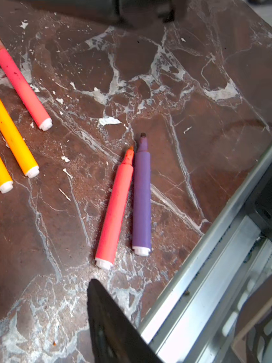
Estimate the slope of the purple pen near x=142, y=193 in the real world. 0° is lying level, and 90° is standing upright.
0°
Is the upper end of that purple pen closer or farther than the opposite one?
farther
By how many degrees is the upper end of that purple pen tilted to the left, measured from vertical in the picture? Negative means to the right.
0
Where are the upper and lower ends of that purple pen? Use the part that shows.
x=142, y=132 and x=141, y=256
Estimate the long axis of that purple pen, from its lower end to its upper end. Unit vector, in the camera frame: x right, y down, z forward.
[0.02, -0.93, 0.36]
